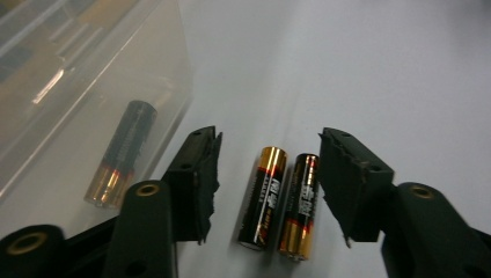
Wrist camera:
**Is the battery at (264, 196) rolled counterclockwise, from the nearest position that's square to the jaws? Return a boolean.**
False

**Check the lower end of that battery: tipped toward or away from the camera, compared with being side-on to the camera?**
Toward

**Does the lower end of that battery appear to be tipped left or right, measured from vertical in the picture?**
Left

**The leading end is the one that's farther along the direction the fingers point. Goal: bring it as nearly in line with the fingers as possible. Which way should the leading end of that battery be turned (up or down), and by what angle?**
Turn it down by 44°

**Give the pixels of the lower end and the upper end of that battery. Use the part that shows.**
(251, 248) and (276, 147)

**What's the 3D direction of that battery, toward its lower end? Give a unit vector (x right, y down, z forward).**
(-0.26, 0.85, -0.46)

